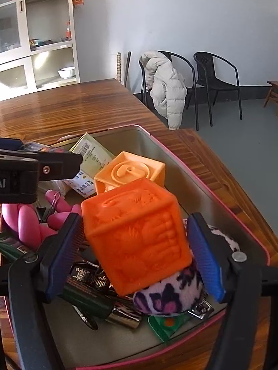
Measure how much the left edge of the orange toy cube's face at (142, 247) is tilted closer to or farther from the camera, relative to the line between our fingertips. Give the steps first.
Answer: Normal (right, down, forward): (0.22, 0.13, -0.97)
Line between the fingertips: (1.00, 0.00, 0.03)
Result: Closer by 11°
